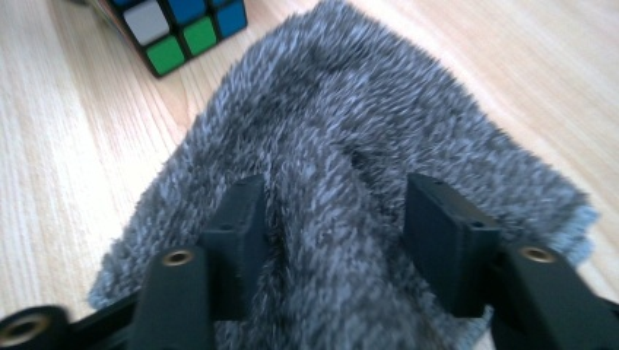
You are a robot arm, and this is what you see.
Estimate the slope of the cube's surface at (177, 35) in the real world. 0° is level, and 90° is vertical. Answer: 85°.
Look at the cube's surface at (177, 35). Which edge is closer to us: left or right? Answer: The left edge.
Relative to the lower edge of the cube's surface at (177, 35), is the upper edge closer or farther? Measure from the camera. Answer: Closer.
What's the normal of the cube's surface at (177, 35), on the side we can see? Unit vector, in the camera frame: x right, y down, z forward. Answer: (0.65, 0.67, -0.36)
